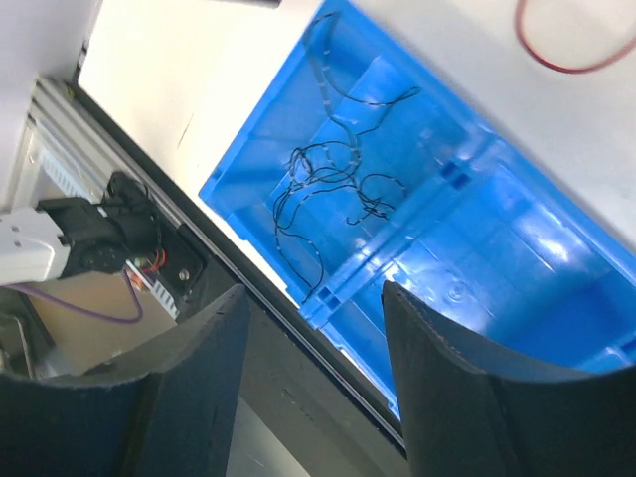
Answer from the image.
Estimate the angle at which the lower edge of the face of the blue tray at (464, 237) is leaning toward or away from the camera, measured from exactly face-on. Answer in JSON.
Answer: {"direction": "away", "degrees": 10}
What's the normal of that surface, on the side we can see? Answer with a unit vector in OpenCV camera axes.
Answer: [-0.43, 0.19, -0.88]
